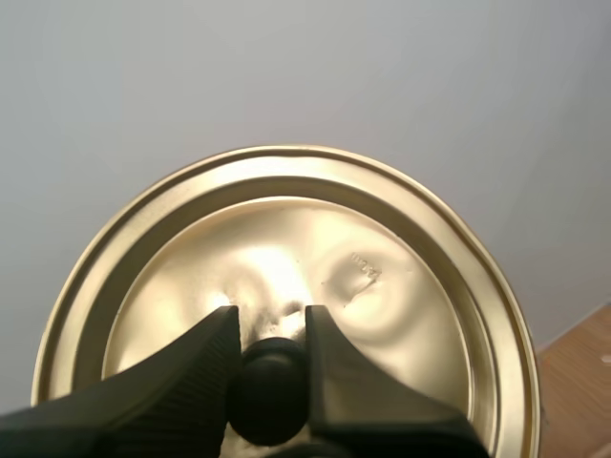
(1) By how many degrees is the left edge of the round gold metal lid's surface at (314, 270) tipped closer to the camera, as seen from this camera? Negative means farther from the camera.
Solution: -3
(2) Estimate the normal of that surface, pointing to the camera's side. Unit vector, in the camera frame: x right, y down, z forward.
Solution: x=-0.08, y=-0.12, z=-0.99
